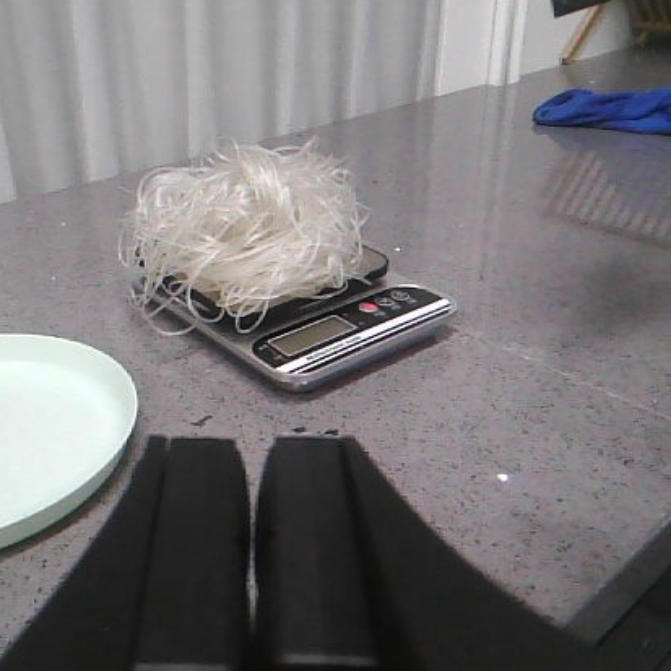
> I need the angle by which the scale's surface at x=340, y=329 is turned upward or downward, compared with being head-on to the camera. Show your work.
Normal (right, down, forward): (0.05, -0.84, -0.54)
Result: 58 deg upward
